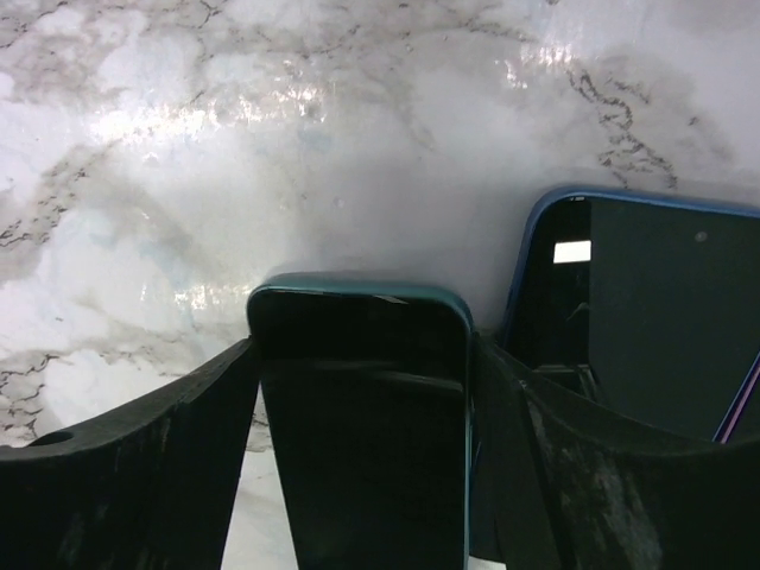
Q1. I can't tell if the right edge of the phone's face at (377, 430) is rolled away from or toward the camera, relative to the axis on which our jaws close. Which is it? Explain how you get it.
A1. Normal (right, down, forward): [-0.17, 0.41, -0.90]
Line between the fingertips: [1.00, -0.01, -0.01]
Result: Toward

